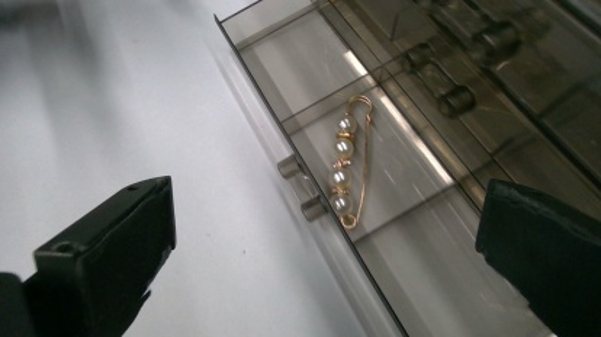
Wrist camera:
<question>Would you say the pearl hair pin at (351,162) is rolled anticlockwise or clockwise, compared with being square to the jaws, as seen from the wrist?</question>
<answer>Clockwise.</answer>
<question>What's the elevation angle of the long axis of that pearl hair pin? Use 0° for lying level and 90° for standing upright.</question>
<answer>0°.</answer>
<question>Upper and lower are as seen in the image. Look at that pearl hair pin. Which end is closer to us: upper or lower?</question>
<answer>The lower end.</answer>
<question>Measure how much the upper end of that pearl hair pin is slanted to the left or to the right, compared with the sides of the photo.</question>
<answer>5° to the right.</answer>
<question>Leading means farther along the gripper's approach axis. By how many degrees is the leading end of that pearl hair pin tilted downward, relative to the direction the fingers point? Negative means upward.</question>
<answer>-52</answer>
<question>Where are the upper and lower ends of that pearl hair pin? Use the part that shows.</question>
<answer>(357,94) and (344,229)</answer>
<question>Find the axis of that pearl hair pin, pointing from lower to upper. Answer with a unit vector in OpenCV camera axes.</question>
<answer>x=0.14, y=-0.94, z=0.32</answer>
